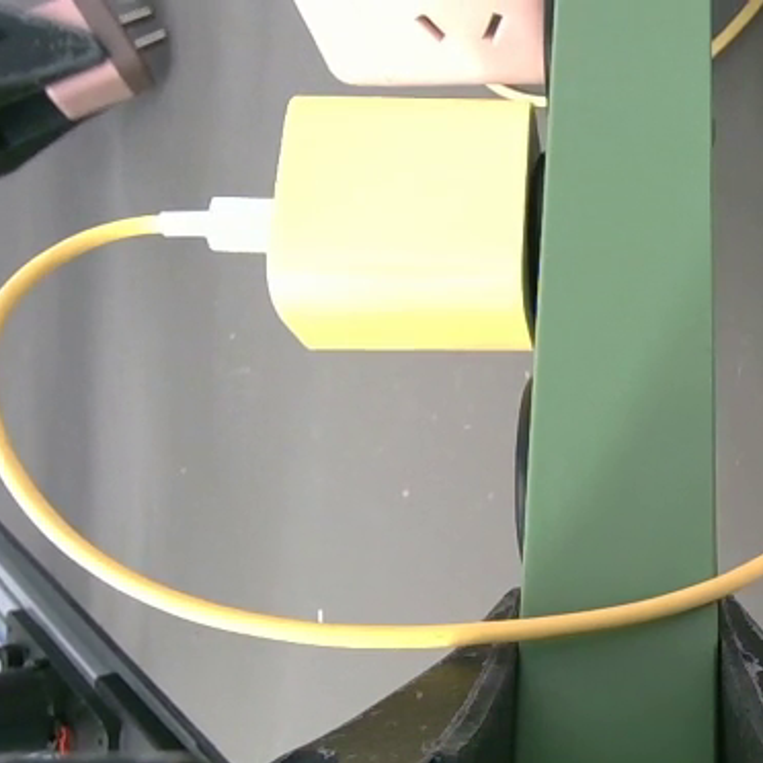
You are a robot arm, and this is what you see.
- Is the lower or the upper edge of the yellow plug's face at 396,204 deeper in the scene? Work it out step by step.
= Normal (right, down, forward): (-0.29, -0.32, -0.90)
Result: the upper edge
